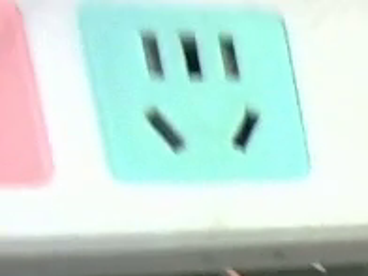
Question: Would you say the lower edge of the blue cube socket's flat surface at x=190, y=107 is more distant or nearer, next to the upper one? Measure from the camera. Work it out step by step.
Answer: Normal (right, down, forward): [-0.32, -0.35, -0.88]
Result: Nearer.

